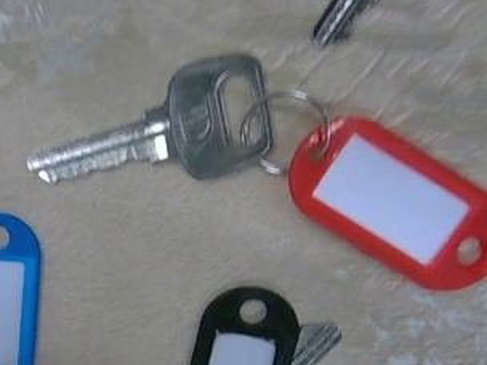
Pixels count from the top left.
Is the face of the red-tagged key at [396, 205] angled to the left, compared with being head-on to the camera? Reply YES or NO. NO
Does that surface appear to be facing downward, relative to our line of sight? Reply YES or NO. YES
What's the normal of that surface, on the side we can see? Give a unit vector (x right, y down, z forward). (0.25, 0.10, -0.96)
